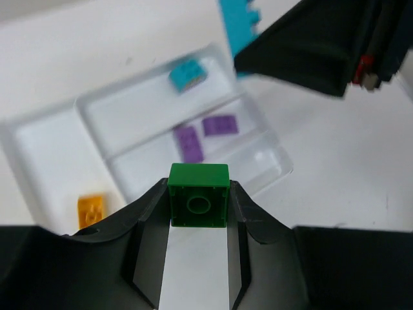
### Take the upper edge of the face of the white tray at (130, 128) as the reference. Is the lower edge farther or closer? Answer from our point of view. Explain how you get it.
Normal (right, down, forward): x=0.21, y=-0.25, z=-0.95
Result: closer

